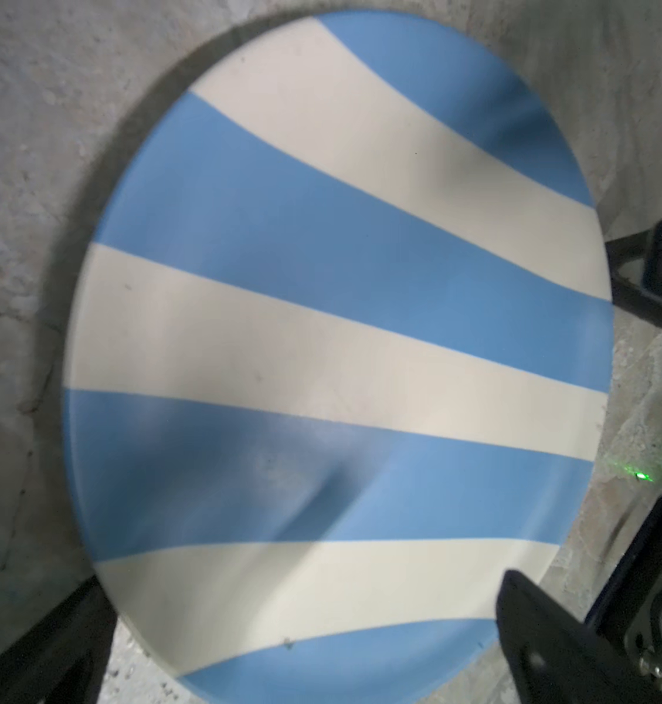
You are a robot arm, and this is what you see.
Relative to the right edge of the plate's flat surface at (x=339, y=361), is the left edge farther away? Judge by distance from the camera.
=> no
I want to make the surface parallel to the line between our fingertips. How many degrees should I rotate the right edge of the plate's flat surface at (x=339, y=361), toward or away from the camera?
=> turn it toward the camera by 25 degrees
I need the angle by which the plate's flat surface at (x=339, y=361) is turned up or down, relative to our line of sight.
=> down by 7 degrees
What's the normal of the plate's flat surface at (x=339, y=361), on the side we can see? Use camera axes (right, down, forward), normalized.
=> (0.48, 0.08, -0.87)
